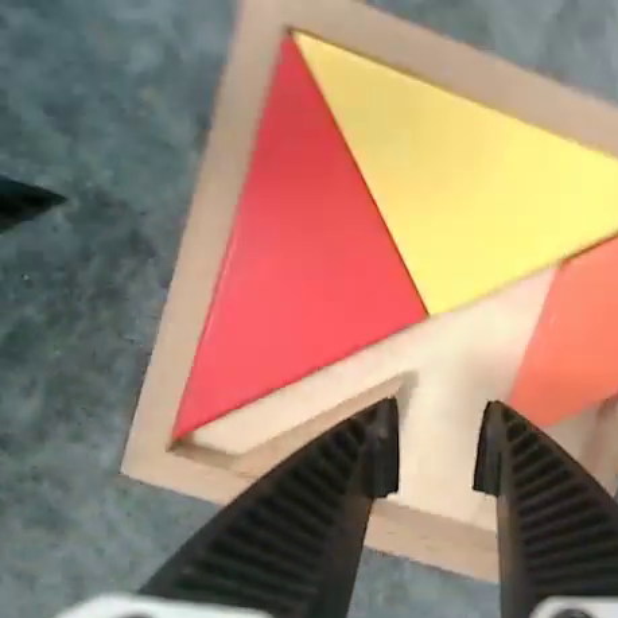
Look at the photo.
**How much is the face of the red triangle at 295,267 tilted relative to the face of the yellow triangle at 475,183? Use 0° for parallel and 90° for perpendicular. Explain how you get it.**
Normal (right, down, forward): x=-0.14, y=0.19, z=-0.97
Other normal: x=-0.11, y=0.19, z=-0.98
Result: 1 degree

